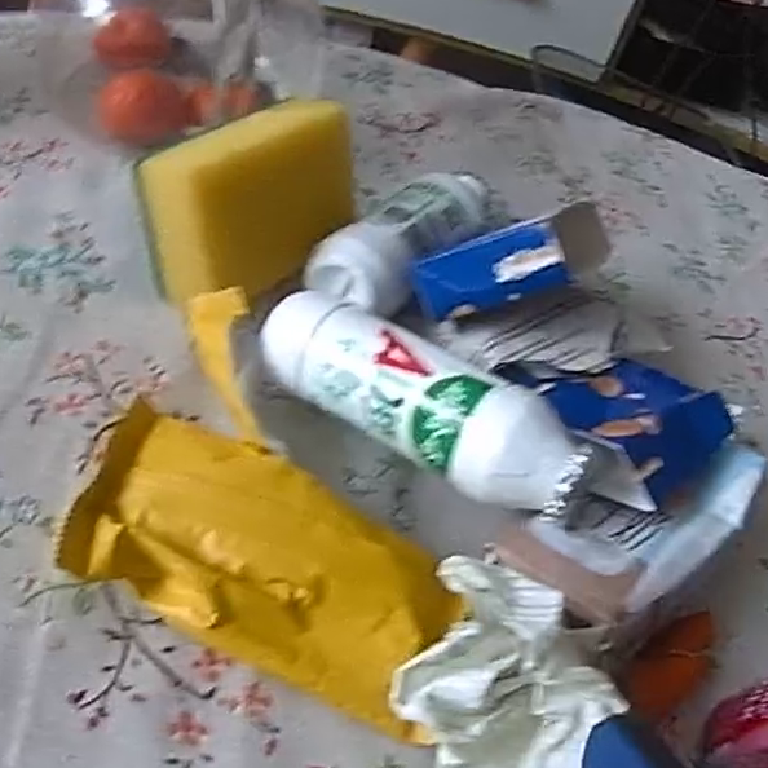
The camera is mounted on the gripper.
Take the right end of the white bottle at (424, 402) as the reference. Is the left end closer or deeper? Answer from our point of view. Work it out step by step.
Ends: left (267, 316); right (577, 494)
Axis, right to left (right, down, forward): x=-0.80, y=-0.45, z=0.39
Result: Deeper.
